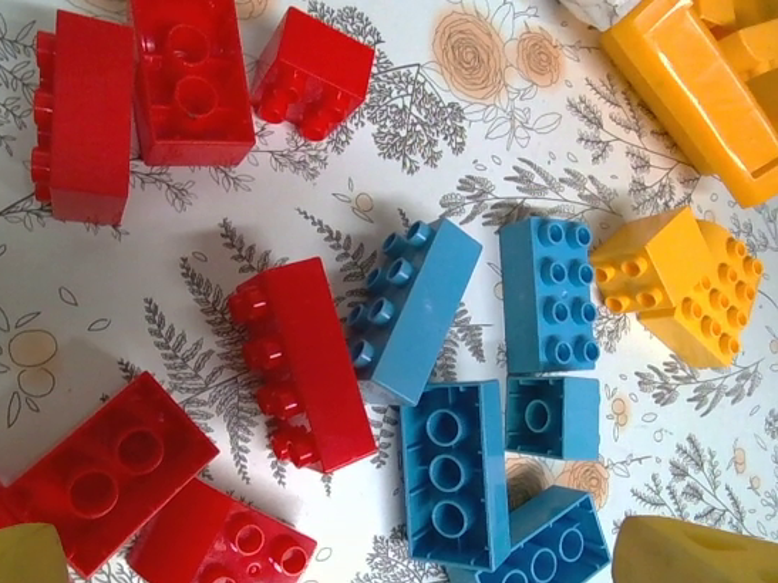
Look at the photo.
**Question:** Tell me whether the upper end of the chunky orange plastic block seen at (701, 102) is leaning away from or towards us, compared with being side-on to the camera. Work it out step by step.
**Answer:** Ends: upper (634, 6); lower (767, 199)
Axis, lower to upper (right, down, forward): [-0.70, -0.63, -0.35]
Result: Towards

